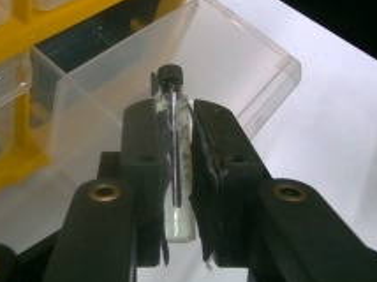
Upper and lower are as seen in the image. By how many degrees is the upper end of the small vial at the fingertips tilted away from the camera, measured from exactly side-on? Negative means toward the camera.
19

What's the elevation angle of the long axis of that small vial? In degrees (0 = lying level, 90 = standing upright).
13 degrees.

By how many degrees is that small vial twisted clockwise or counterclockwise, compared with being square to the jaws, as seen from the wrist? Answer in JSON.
{"direction": "counterclockwise", "degrees": 2}

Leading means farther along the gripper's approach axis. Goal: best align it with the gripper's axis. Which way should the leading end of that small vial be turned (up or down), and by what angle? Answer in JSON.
{"turn": "down", "degrees": 47}

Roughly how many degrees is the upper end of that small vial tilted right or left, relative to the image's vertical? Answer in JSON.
{"direction": "left", "degrees": 4}

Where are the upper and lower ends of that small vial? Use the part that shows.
x=169, y=65 and x=182, y=242

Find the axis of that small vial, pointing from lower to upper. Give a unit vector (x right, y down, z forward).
x=-0.08, y=-0.94, z=0.34

